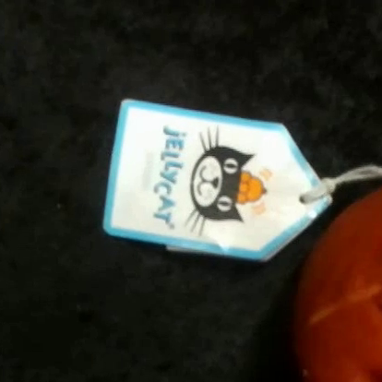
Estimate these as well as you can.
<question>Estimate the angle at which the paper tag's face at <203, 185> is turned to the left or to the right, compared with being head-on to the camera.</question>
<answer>14° to the right</answer>
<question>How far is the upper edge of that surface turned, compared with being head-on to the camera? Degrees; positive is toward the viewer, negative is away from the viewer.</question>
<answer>-6</answer>
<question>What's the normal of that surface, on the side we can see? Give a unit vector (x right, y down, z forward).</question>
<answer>x=0.22, y=-0.09, z=-0.97</answer>
